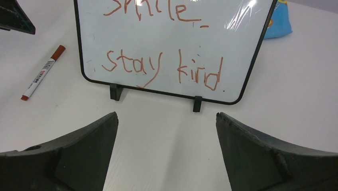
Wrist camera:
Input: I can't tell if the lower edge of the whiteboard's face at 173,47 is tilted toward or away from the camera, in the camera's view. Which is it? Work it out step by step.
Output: Normal (right, down, forward): [-0.11, 0.44, -0.89]
Result: away from the camera
